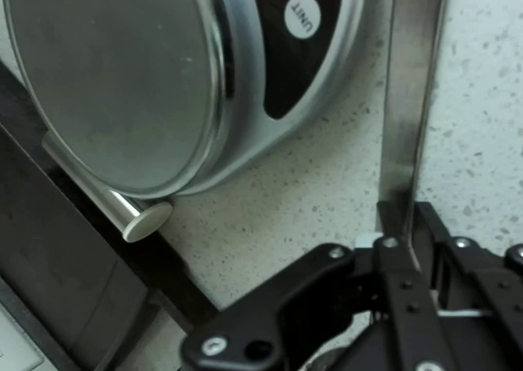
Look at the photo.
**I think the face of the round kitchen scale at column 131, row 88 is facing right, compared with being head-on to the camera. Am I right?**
no

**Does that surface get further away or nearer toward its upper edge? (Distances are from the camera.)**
nearer

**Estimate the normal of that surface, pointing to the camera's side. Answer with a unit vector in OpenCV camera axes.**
[-0.58, 0.33, -0.74]

